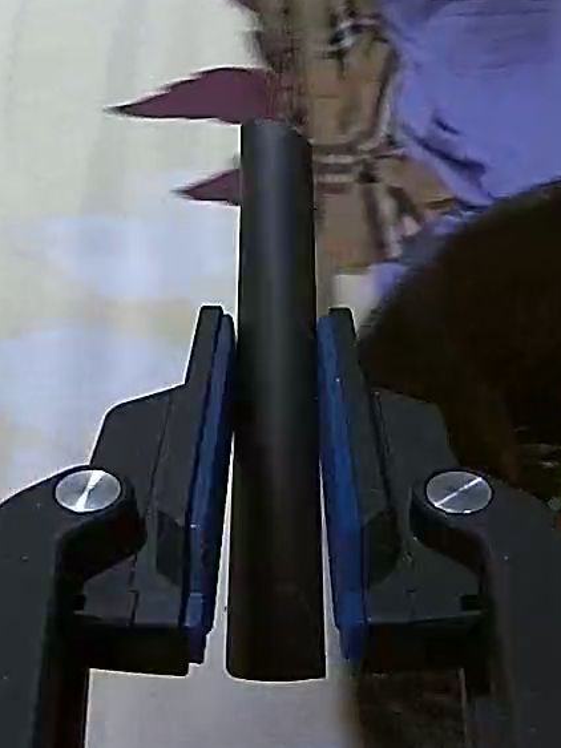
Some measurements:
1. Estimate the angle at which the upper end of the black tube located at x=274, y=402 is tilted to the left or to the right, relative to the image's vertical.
0 deg.
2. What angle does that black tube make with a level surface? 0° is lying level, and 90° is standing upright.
14 deg.
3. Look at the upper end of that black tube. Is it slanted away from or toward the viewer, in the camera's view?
Away from the viewer.
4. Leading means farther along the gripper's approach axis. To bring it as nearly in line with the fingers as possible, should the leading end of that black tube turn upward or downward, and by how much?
Turn it 41 deg downward.
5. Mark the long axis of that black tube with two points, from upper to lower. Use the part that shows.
x=274, y=120 and x=274, y=680
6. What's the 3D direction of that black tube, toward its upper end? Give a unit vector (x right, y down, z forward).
x=0.00, y=-0.95, z=0.30
